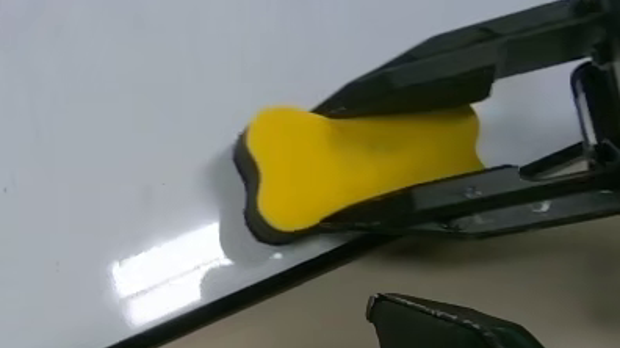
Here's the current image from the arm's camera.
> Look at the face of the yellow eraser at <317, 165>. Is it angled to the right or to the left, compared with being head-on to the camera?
to the right
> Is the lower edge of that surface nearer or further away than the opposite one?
nearer
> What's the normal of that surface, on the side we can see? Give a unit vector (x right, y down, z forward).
[0.31, -0.33, -0.89]
